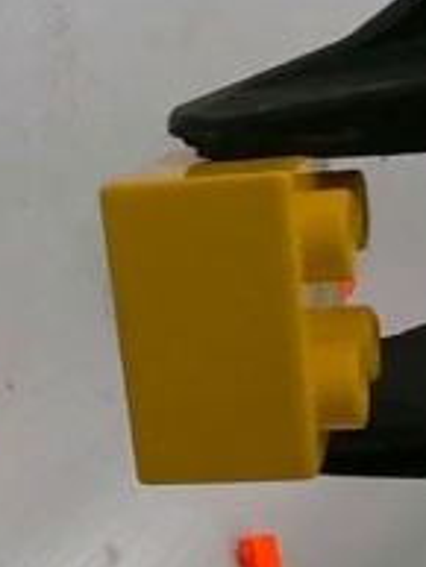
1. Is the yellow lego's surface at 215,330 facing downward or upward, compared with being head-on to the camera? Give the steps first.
Normal (right, down, forward): [-0.19, 0.22, -0.96]
Result: Down
